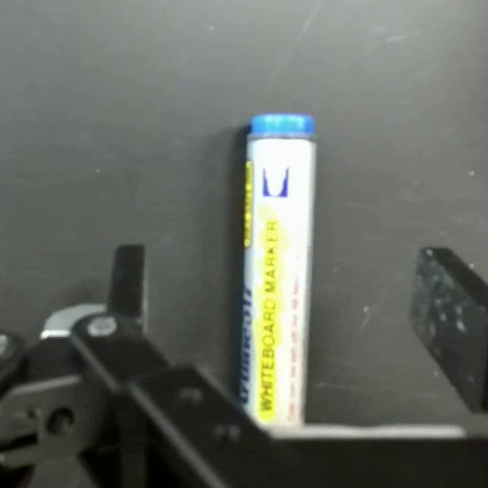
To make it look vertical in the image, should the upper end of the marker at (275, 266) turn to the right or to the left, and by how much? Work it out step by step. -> Ends: upper (279, 114); lower (271, 425)
Result: Turn it to the left by 2°
